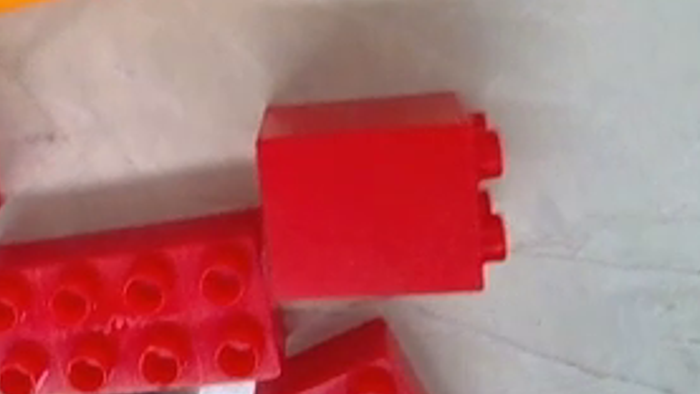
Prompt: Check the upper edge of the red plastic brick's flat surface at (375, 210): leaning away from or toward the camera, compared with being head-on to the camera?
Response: toward

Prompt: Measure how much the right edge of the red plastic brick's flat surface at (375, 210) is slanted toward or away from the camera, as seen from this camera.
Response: away by 4 degrees

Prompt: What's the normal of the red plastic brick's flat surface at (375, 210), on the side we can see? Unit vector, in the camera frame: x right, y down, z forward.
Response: [0.04, 0.26, -0.96]

